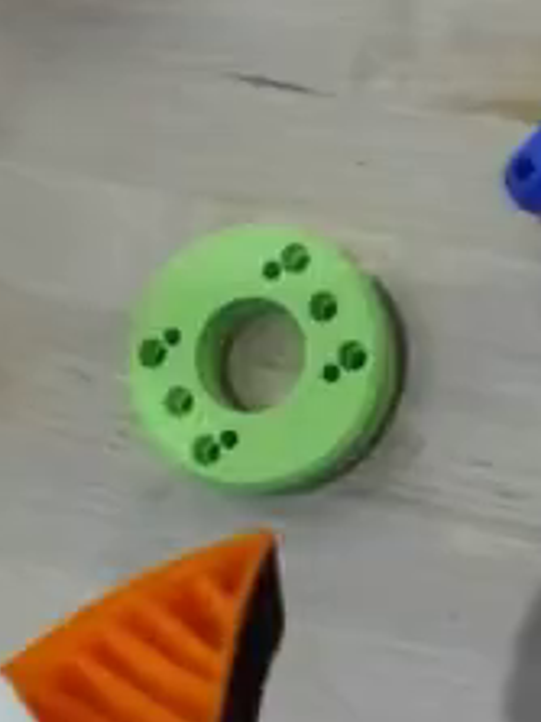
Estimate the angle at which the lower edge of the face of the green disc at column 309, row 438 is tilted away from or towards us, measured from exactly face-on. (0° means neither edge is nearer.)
8 degrees towards
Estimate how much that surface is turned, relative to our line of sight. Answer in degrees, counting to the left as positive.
22
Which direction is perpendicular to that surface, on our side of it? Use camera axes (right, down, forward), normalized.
x=-0.39, y=-0.19, z=-0.90
